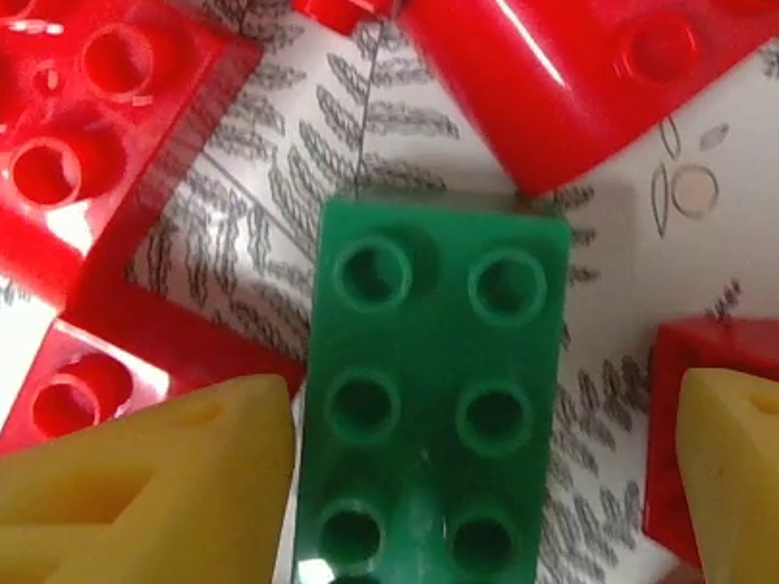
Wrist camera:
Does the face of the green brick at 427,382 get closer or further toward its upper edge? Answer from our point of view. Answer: closer
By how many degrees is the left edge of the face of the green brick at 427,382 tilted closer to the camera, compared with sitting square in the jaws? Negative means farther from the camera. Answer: 0
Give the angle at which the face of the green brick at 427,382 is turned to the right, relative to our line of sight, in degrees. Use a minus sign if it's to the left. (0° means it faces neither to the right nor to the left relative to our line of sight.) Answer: -4
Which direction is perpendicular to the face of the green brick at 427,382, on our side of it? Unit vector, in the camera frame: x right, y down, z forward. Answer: [-0.11, 0.28, -0.95]
